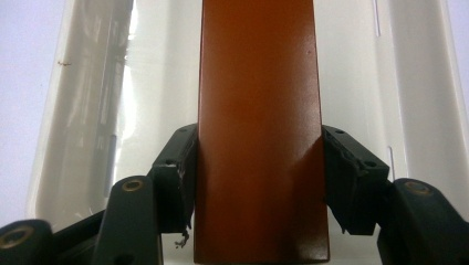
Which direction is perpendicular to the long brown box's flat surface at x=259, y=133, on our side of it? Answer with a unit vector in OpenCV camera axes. x=0.02, y=-0.17, z=-0.99
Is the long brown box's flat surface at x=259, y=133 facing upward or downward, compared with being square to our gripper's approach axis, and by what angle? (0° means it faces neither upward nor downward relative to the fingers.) 28° up
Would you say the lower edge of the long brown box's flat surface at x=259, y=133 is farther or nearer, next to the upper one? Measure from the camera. nearer
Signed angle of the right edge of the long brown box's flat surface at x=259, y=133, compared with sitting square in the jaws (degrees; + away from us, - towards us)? 0
